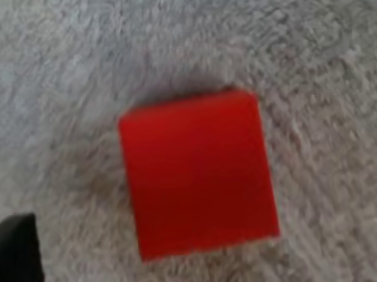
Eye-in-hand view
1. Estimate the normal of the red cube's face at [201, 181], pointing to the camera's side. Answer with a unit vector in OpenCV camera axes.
(0.01, 0.12, -0.99)
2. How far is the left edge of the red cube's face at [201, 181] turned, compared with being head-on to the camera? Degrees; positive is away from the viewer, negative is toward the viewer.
-2
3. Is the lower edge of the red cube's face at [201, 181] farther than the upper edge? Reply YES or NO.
YES
